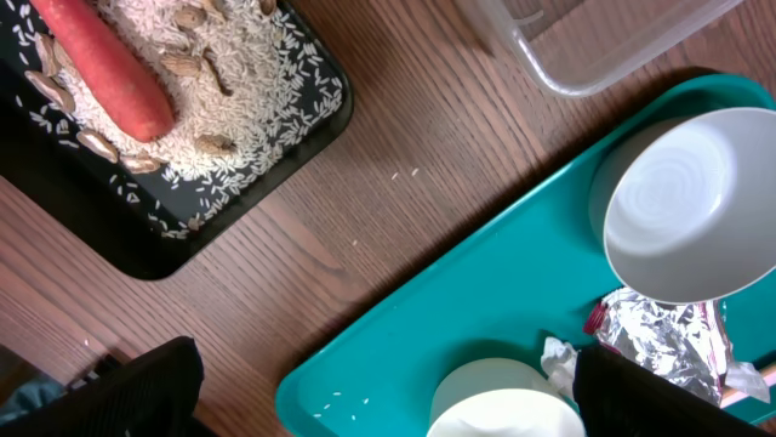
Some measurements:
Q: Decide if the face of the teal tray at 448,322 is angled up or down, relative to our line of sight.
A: Down
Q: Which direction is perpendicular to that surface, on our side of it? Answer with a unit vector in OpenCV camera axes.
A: (0.00, 0.38, -0.92)
